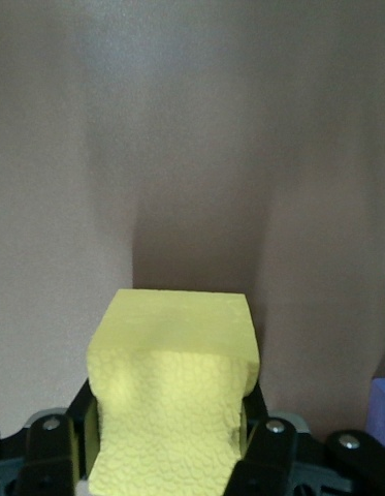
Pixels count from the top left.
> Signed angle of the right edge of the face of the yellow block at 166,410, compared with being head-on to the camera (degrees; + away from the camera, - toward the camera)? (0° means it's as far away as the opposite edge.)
-4
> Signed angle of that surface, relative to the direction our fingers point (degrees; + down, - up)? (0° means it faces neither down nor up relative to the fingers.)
4
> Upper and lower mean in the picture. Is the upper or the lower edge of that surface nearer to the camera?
Upper.
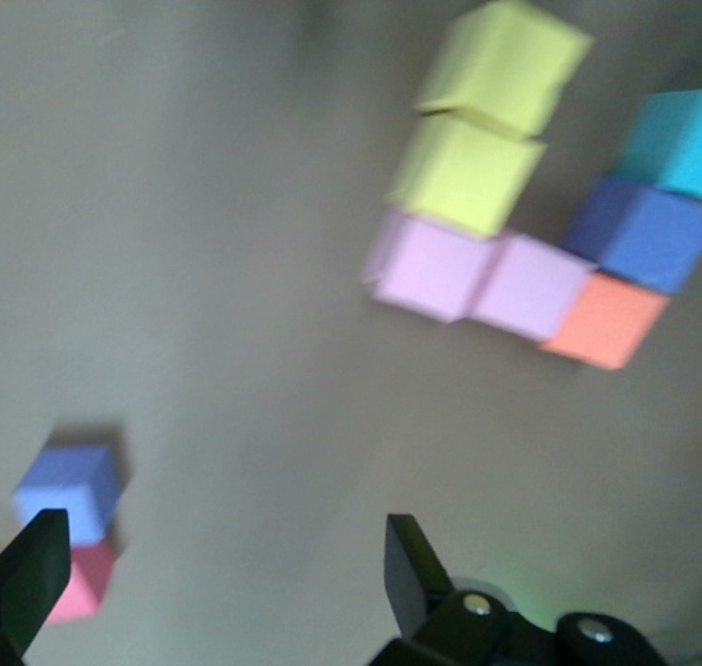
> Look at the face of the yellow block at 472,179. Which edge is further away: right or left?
Right.
